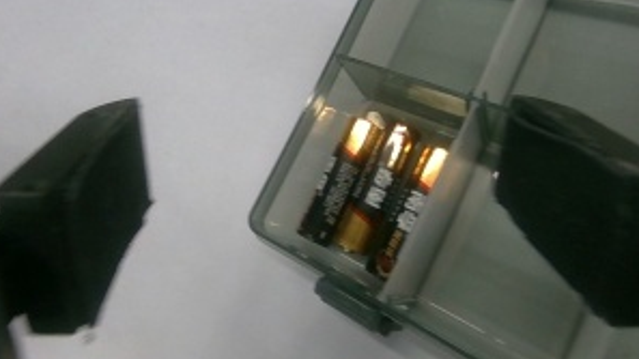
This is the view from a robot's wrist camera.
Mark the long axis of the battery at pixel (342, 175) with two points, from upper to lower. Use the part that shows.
(373, 111) and (311, 240)
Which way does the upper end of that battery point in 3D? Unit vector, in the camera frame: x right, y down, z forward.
[0.44, -0.90, 0.02]
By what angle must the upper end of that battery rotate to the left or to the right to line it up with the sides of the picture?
turn it 26° to the left
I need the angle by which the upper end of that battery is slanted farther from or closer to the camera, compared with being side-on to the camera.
3° farther from the camera
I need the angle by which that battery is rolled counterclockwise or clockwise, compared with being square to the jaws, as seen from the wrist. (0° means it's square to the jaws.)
28° clockwise
